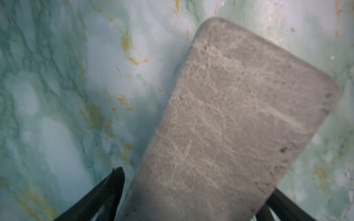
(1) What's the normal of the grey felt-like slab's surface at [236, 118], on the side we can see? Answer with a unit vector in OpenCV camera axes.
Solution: [-0.15, 0.21, -0.97]
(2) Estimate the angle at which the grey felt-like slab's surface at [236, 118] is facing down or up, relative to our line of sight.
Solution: 16 deg down
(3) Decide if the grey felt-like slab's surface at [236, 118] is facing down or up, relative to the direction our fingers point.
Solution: Up
